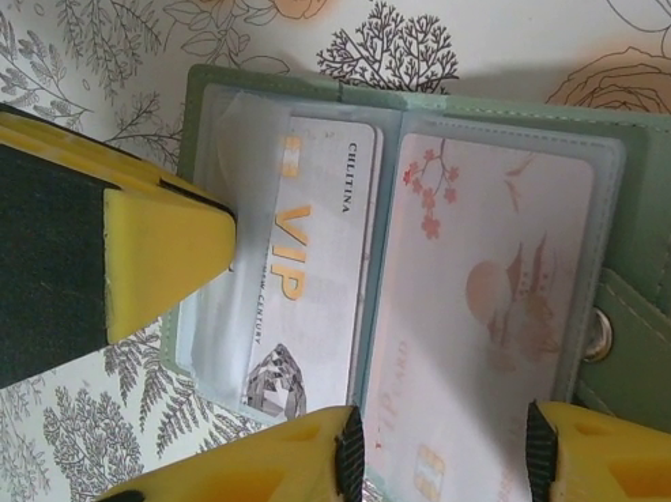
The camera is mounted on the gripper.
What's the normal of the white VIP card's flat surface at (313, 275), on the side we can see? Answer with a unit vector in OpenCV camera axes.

(-0.63, 0.07, -0.77)

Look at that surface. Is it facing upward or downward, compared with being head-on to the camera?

Down.

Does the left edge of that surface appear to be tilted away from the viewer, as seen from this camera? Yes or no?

Yes.

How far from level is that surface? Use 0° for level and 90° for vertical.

1°.

